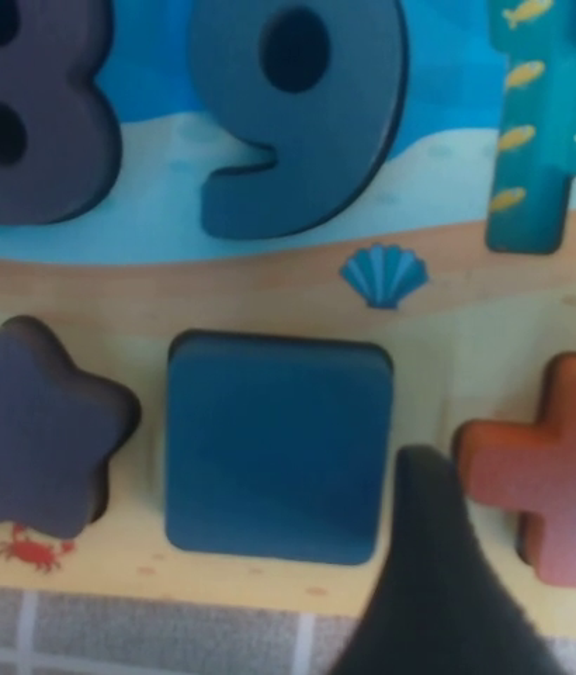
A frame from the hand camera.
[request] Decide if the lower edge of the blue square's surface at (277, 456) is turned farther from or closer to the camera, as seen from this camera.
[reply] farther
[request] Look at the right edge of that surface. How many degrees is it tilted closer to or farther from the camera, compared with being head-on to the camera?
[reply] 3 deg closer
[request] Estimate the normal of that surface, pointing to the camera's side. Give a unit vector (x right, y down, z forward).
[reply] x=-0.04, y=0.21, z=-0.98
